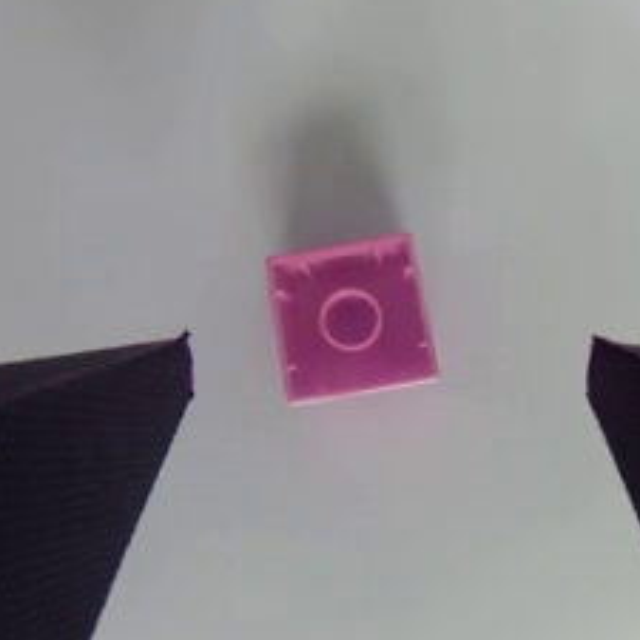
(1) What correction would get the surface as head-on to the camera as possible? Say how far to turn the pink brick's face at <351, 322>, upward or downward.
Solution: Turn it 8 degrees downward.
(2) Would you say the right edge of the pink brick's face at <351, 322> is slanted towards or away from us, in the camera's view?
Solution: Towards us.
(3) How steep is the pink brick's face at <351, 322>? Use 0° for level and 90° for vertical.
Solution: 4 degrees.
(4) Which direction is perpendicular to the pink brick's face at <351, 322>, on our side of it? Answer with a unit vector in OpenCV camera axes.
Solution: [-0.19, -0.13, -0.97]
